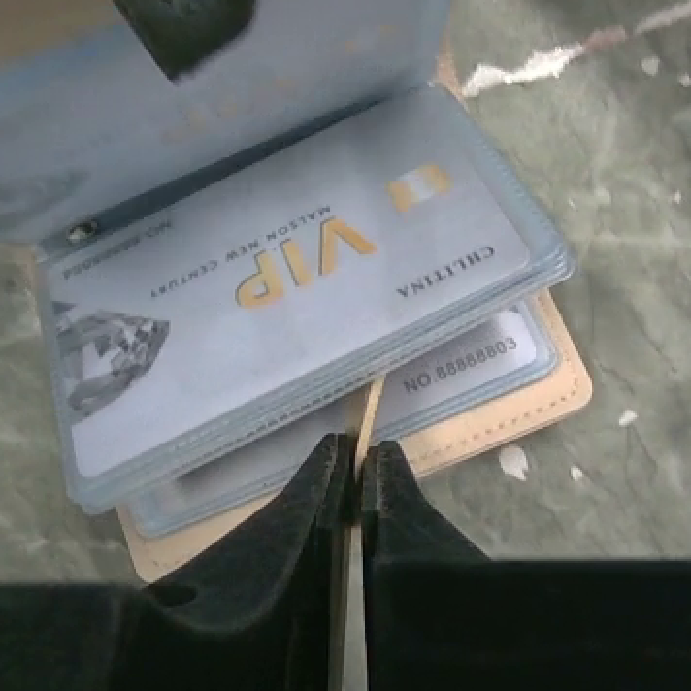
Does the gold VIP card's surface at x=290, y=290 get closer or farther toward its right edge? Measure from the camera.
Closer
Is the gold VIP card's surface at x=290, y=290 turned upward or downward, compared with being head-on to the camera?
Upward
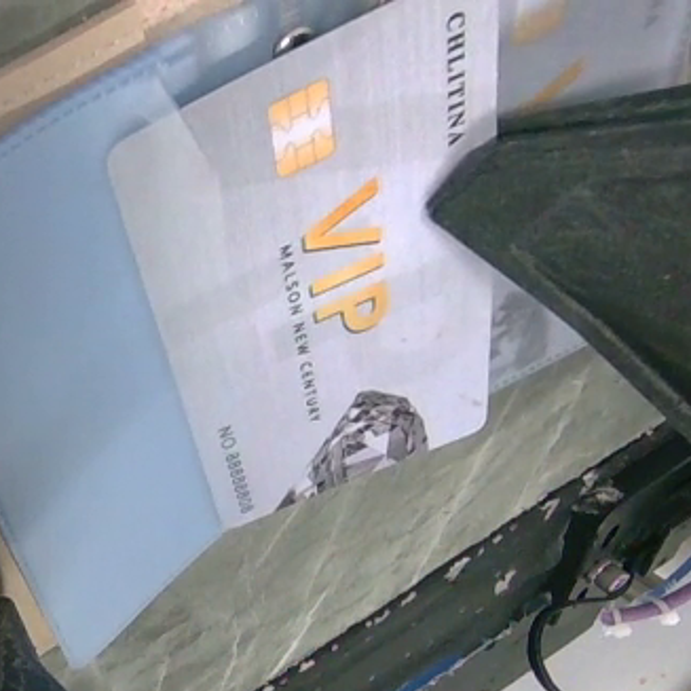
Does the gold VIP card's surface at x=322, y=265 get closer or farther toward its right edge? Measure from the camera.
Farther
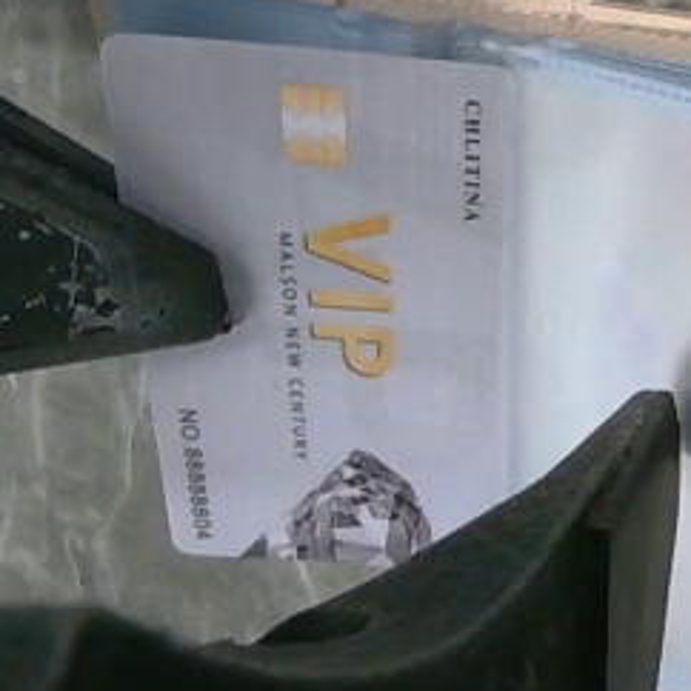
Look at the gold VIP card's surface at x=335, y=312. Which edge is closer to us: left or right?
The right edge
